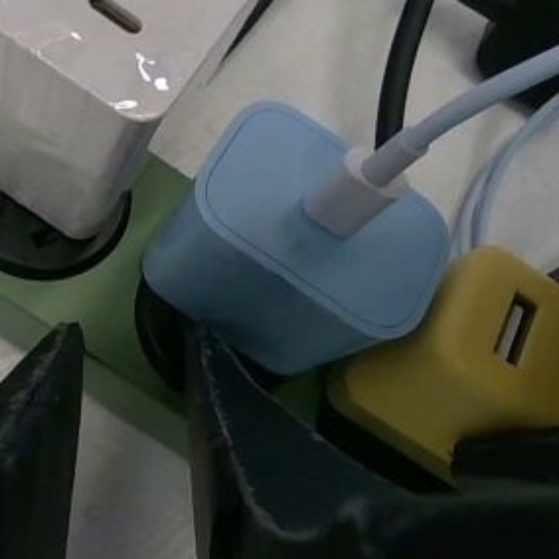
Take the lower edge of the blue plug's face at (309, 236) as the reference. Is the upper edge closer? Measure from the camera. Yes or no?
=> No
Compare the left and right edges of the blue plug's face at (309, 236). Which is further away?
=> Right
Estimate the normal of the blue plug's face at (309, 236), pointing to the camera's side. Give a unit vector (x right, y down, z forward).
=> [0.32, -0.20, -0.92]
